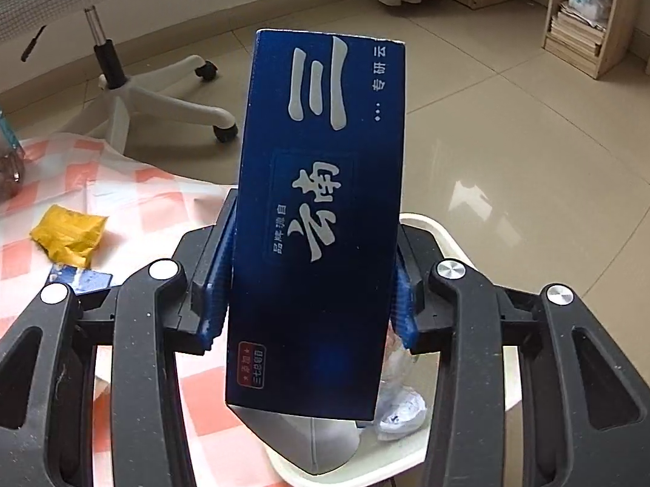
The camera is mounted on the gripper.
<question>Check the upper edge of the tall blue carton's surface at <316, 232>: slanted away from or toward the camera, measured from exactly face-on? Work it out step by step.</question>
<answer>Normal (right, down, forward): (0.01, 0.18, -0.98)
Result: Toward</answer>
